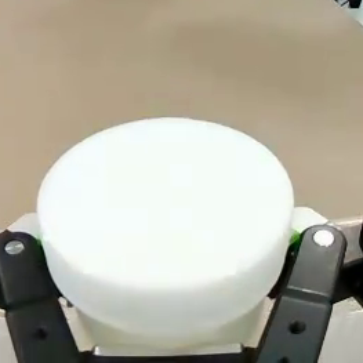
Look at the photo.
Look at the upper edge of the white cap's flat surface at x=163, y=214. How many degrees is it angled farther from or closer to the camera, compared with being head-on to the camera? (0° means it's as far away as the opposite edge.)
42° farther
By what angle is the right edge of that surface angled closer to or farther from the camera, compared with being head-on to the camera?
2° closer
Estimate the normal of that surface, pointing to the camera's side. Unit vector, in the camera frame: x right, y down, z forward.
(-0.01, -0.71, -0.70)
